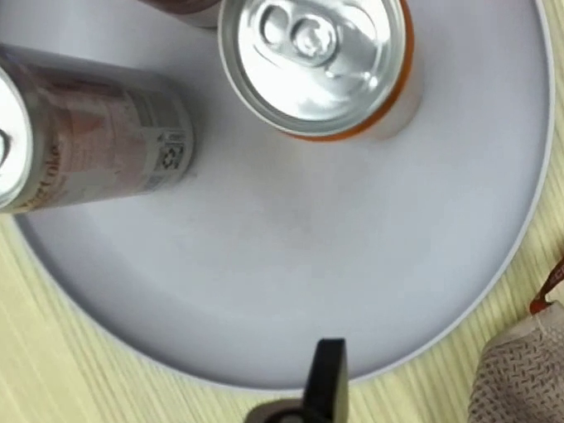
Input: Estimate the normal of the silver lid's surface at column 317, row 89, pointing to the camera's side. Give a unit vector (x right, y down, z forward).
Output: (-0.30, 0.16, -0.94)
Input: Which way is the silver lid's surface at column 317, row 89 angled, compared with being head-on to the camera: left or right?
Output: left
